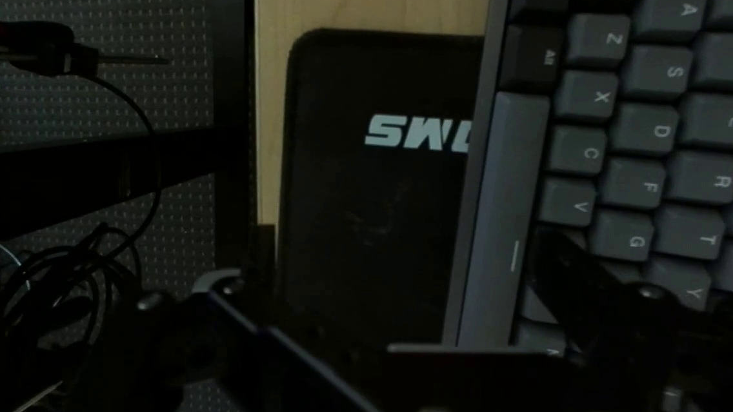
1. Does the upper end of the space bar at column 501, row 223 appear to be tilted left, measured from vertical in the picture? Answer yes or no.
no
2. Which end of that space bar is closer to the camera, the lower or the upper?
the upper end
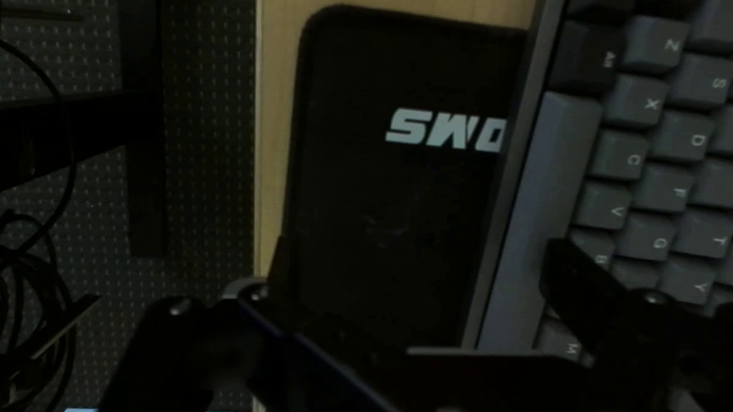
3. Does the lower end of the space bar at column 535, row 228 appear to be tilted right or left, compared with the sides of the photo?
left
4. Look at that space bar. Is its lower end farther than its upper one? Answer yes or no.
yes
